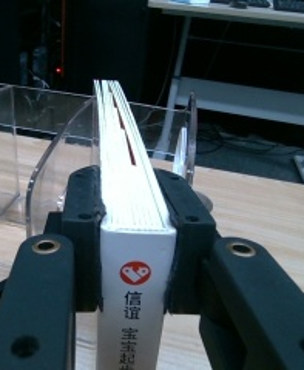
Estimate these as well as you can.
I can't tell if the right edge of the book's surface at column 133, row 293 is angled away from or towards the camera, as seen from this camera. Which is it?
away
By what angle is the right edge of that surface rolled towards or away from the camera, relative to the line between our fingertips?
away by 1 deg
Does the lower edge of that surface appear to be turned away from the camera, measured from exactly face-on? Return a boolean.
true
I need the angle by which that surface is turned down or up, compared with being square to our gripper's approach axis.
down by 7 deg
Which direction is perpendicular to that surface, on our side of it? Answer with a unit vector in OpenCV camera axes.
(0.16, 0.42, -0.89)
